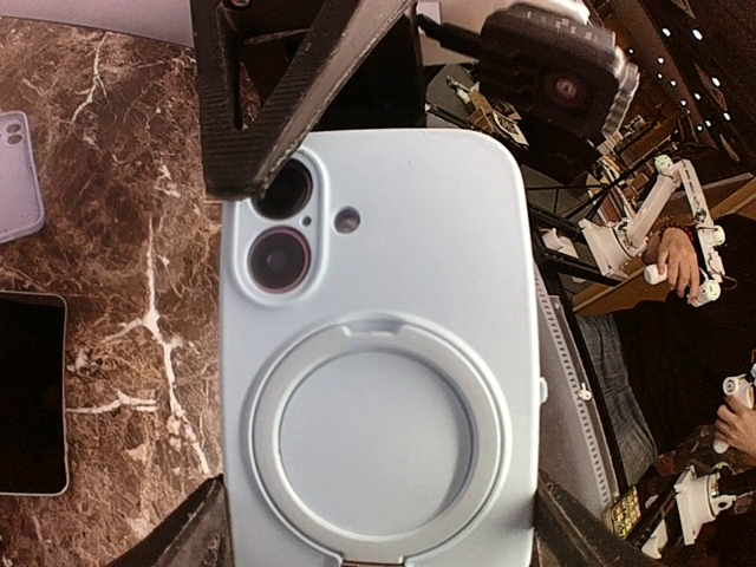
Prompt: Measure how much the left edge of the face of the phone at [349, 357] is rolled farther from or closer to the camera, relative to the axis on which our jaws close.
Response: 3 degrees farther

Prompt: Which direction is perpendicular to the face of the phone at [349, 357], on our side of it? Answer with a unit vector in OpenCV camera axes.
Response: [-0.04, -0.15, -0.99]

